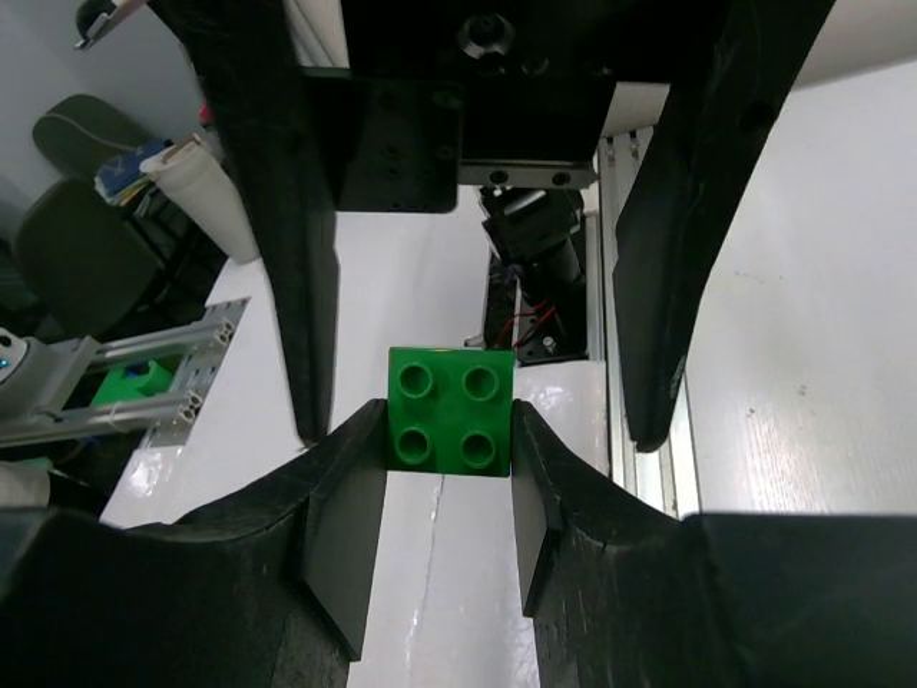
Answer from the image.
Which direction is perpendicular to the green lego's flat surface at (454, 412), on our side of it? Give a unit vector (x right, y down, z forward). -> x=-0.10, y=-0.04, z=-0.99
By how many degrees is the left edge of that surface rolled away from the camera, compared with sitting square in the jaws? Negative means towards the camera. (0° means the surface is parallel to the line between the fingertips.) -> 4
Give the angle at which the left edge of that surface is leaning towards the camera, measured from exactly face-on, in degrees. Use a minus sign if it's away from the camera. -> -6
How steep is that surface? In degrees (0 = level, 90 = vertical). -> 39°
